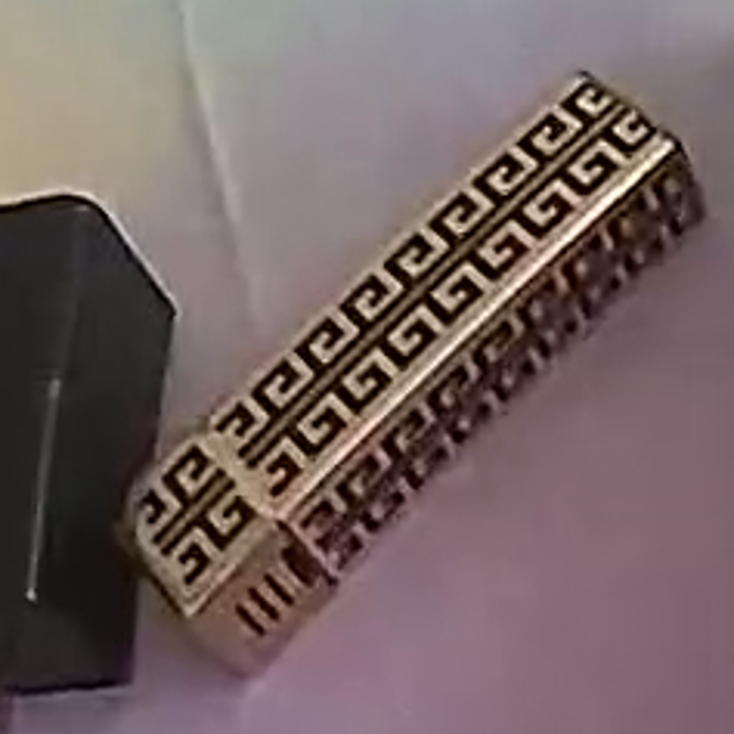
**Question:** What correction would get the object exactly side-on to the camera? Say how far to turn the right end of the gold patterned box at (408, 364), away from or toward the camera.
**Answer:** Turn it 8 degrees toward the camera.

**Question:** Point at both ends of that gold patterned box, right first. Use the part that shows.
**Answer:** (662, 125) and (168, 613)

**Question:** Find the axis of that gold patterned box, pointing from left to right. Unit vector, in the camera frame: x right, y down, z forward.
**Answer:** (0.73, -0.67, 0.11)

